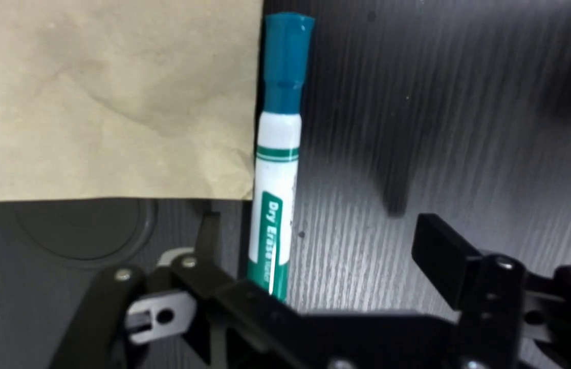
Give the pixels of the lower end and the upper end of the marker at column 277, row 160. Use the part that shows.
column 265, row 299 and column 289, row 12

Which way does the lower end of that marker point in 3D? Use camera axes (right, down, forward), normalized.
x=-0.09, y=0.95, z=0.30

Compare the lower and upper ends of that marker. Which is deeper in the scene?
The lower end

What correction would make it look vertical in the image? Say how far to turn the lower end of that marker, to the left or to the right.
Turn it to the right by 5 degrees

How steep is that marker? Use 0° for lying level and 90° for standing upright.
2 degrees

